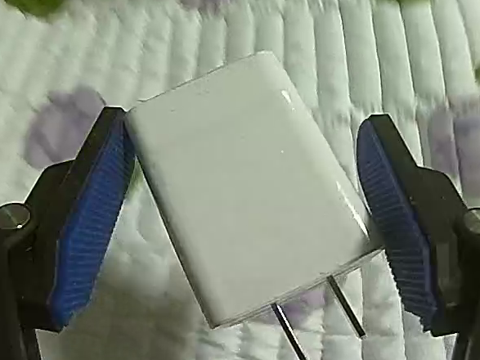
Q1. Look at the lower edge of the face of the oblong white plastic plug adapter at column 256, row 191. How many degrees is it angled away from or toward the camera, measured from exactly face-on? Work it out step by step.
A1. Normal (right, down, forward): [-0.07, -0.28, -0.96]
Result: 15 degrees toward

